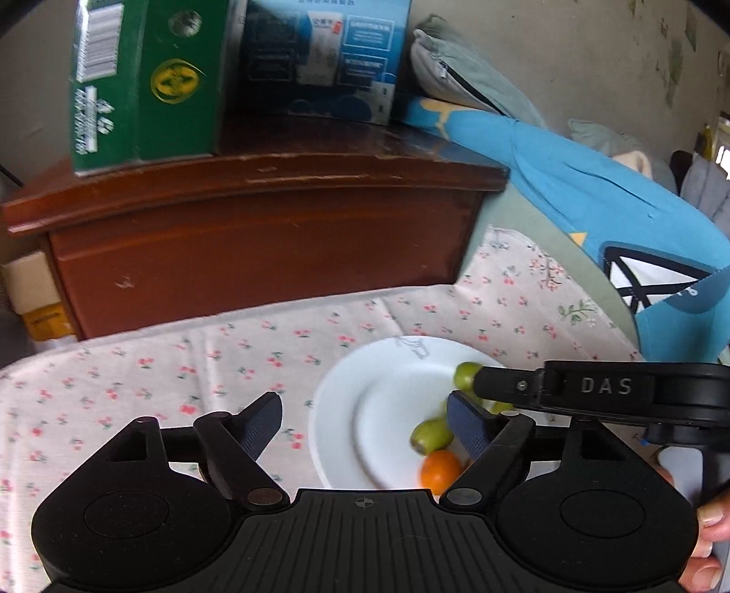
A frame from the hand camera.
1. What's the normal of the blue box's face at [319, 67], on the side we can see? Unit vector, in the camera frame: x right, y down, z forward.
[0.01, 0.59, -0.81]
